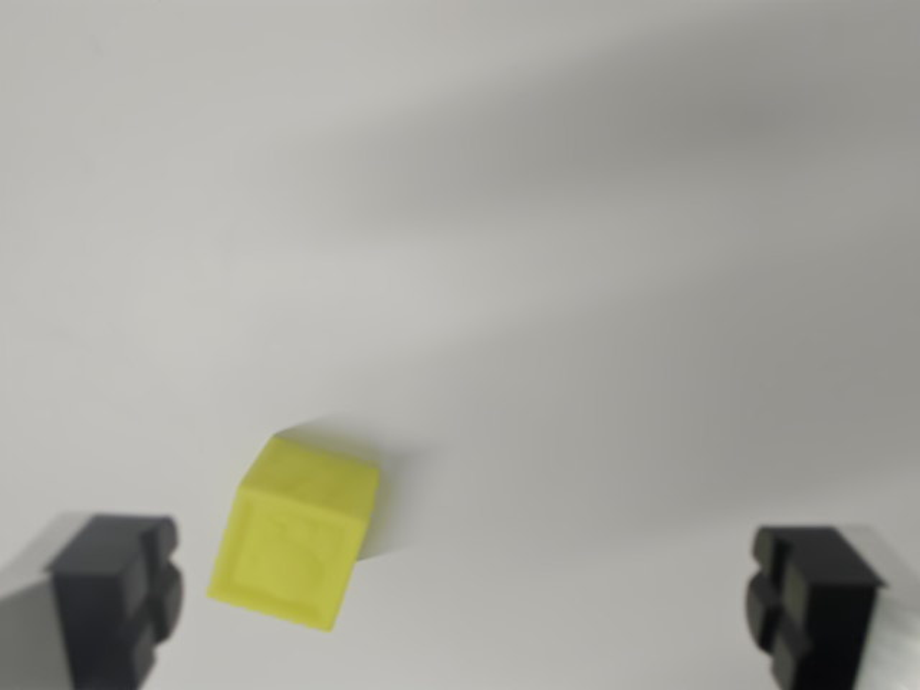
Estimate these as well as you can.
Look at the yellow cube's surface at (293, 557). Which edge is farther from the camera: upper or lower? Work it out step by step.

Normal (right, down, forward): [0.07, 0.17, -0.98]
Result: The lower edge.

